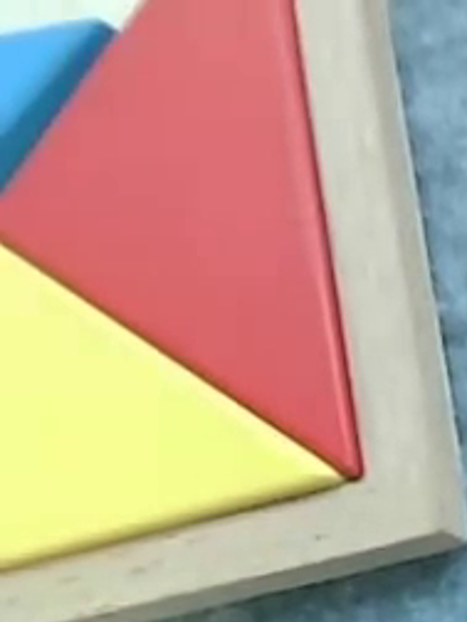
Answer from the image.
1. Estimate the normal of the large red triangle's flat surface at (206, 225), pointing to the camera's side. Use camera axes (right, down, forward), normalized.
(-0.53, -0.36, -0.77)
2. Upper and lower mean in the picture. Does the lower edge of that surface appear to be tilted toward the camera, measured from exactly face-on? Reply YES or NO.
YES
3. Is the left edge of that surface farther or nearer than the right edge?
farther
